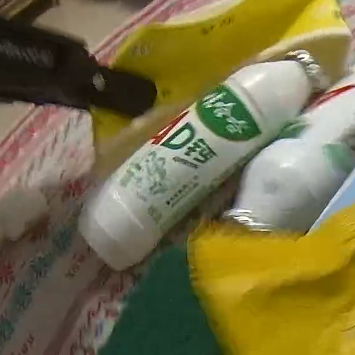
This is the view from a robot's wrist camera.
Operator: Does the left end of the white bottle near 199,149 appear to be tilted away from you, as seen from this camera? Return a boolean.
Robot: false
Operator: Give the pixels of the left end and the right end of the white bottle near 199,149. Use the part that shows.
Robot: 97,253 and 317,63
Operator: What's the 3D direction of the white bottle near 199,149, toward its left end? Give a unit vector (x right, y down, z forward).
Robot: [-0.73, 0.65, -0.20]
